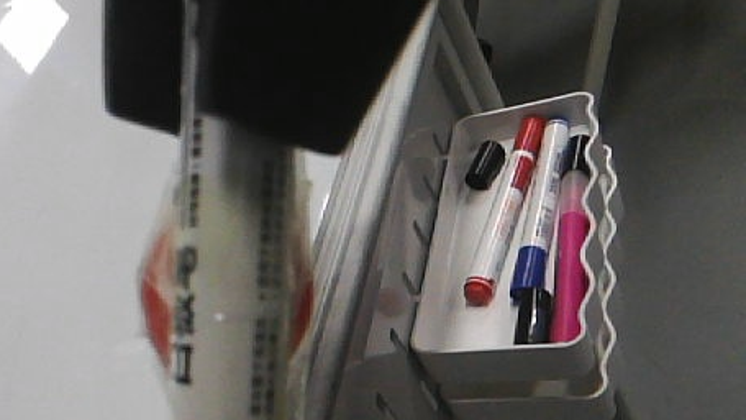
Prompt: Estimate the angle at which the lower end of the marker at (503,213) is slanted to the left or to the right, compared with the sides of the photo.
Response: To the left by 18 degrees.

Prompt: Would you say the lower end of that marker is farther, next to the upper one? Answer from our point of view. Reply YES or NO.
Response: NO

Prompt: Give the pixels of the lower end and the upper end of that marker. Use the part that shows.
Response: (474,305) and (535,116)

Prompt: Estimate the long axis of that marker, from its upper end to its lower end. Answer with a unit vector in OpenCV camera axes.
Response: [-0.30, 0.71, -0.63]

